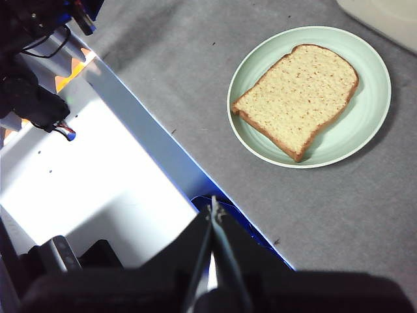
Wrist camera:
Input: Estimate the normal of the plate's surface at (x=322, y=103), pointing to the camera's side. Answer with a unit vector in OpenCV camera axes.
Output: [-0.36, -0.33, -0.87]
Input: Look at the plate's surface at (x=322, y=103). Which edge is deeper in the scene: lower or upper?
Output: the upper edge
